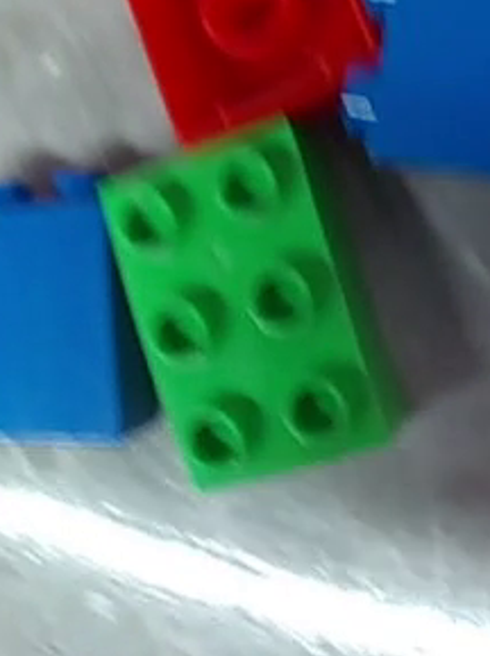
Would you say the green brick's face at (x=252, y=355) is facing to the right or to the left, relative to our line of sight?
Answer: to the left
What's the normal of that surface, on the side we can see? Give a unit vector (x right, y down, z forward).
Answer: [-0.27, 0.11, -0.96]
